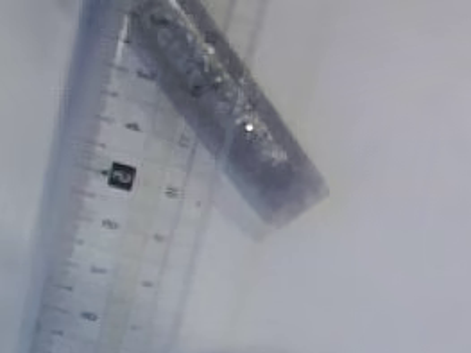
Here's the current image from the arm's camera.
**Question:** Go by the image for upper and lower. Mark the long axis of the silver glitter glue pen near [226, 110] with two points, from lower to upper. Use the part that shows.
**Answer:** [307, 211] and [140, 0]

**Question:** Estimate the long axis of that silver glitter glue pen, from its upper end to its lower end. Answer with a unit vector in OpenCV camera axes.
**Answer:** (0.63, 0.74, 0.26)

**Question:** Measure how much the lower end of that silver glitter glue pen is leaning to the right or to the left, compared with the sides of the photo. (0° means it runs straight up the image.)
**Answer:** right by 38 deg

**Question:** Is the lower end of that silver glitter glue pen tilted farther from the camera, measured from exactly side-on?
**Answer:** yes

